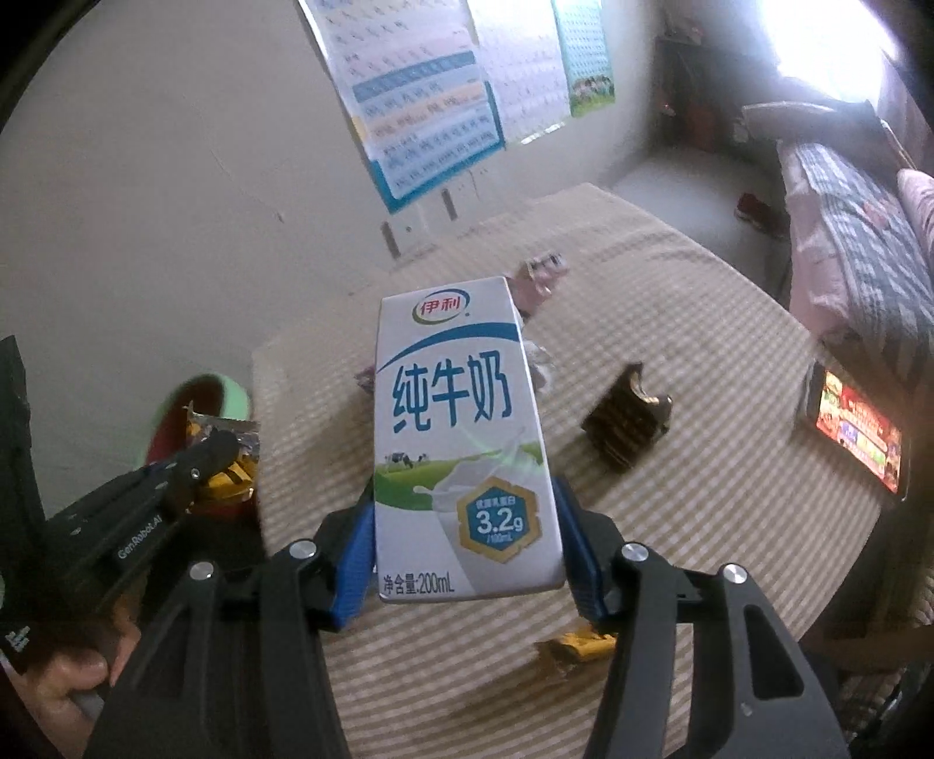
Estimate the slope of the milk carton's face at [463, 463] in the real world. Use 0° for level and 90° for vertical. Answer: 10°
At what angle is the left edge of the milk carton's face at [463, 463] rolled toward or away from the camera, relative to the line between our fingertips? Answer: 7° away from the camera
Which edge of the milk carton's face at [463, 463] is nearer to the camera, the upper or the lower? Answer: The lower edge
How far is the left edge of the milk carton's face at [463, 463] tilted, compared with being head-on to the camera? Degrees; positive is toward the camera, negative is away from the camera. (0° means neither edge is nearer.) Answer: -8
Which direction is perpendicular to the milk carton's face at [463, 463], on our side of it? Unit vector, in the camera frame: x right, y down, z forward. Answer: [-0.12, -0.48, -0.87]
